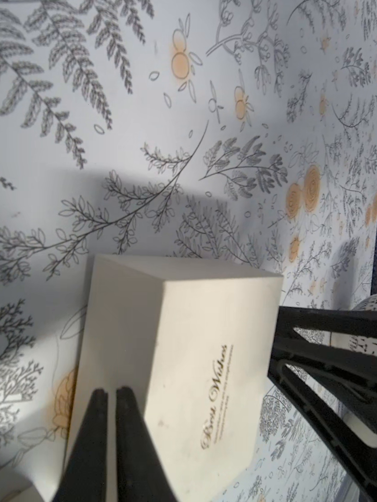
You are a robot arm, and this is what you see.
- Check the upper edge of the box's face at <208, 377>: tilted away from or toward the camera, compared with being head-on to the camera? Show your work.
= Normal (right, down, forward): x=0.79, y=0.19, z=-0.58
Result: toward
